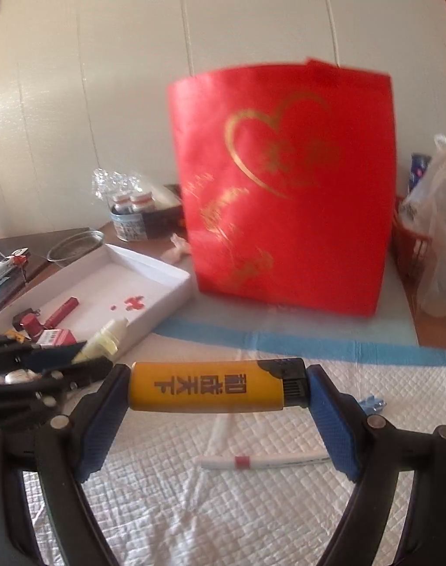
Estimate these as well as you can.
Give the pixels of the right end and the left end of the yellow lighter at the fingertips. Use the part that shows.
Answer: (308, 383) and (129, 387)
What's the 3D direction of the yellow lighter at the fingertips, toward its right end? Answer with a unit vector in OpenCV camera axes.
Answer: x=1.00, y=-0.04, z=-0.02
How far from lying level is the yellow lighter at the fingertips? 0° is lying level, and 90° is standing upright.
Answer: 3 degrees.
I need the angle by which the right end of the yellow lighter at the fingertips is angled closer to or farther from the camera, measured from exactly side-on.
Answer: Closer to the camera by 3 degrees.
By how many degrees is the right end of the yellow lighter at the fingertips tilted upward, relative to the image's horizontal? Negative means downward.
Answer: 1
